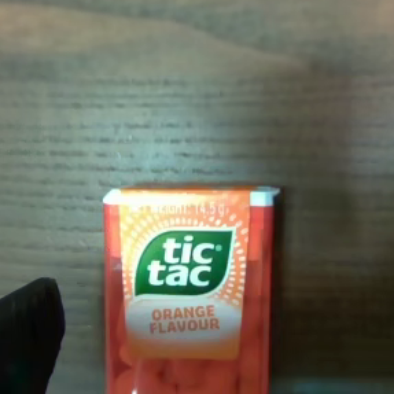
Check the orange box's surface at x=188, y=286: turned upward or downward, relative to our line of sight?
down
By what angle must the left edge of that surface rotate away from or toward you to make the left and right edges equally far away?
turn it toward me by 11°
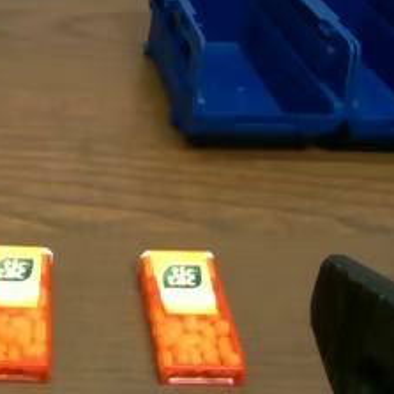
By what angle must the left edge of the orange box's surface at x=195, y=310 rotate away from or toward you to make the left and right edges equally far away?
turn it away from me by 14°
